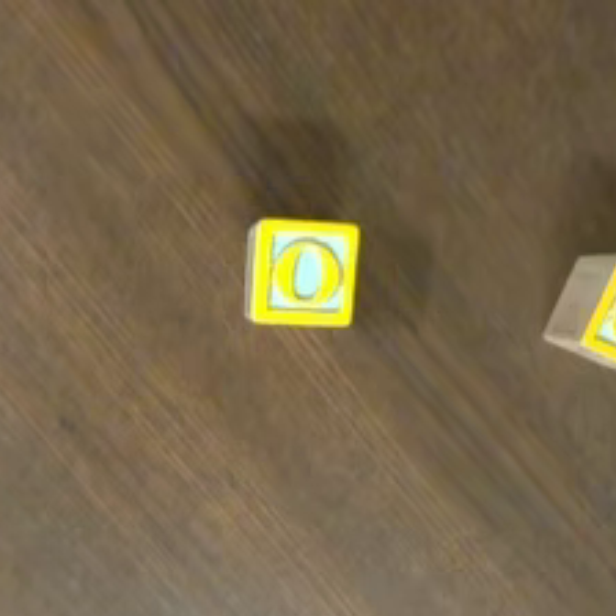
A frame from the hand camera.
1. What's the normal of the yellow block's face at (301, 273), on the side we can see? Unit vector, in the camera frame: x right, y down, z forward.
[0.13, 0.05, -0.99]
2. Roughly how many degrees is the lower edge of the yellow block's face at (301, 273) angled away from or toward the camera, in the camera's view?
Away from the camera by 1°
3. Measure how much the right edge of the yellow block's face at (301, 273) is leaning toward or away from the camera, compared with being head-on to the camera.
Away from the camera by 7°
